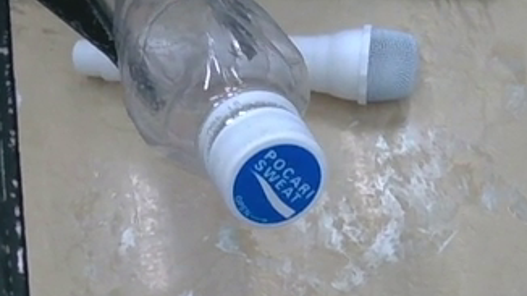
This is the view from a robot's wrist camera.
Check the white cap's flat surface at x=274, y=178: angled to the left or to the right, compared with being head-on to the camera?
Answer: to the right
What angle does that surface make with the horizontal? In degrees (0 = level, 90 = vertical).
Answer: 52°
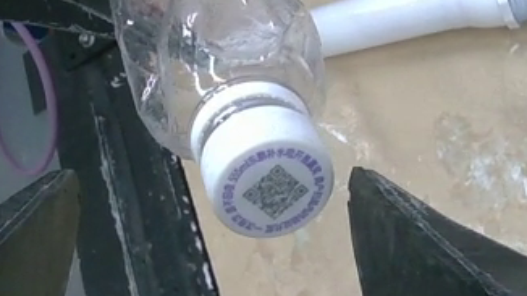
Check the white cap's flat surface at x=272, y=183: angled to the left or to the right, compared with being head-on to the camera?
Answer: to the right
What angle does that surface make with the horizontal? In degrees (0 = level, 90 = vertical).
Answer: 57°
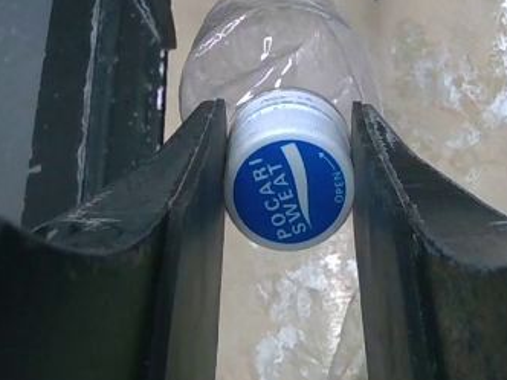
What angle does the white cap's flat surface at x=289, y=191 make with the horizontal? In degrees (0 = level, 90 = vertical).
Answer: 37°
